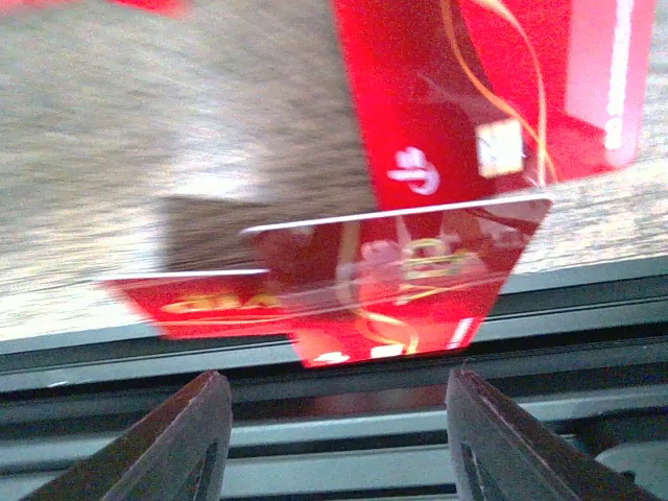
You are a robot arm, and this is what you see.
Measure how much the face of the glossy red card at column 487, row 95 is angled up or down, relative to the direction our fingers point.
5° down
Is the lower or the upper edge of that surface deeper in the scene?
lower
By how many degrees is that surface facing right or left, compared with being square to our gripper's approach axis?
1° left
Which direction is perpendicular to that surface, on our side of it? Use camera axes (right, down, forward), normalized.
x=-0.02, y=0.50, z=-0.86
